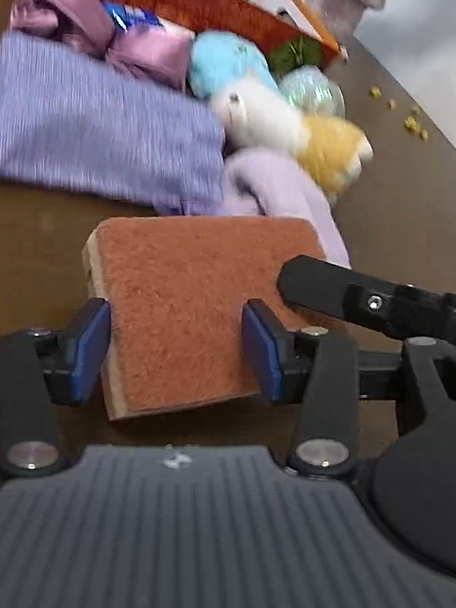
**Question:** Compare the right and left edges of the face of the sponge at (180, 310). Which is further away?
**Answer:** The right edge

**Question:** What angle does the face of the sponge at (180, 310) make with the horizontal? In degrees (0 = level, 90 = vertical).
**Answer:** 21 degrees

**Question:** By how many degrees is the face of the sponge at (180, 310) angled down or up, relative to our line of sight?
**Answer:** 16 degrees up

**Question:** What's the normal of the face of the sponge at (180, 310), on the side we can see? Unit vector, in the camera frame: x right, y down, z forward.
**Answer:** x=0.39, y=-0.28, z=-0.88

